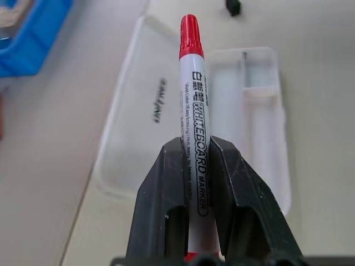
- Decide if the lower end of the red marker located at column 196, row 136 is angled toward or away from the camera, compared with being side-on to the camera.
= toward
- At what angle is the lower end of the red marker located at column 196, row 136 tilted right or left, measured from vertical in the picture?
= 4 deg right
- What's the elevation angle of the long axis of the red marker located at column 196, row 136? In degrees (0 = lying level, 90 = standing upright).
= 4 deg
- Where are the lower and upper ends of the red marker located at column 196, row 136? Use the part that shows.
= column 204, row 259 and column 188, row 14
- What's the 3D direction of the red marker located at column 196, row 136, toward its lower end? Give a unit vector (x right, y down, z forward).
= (0.02, 0.92, -0.39)
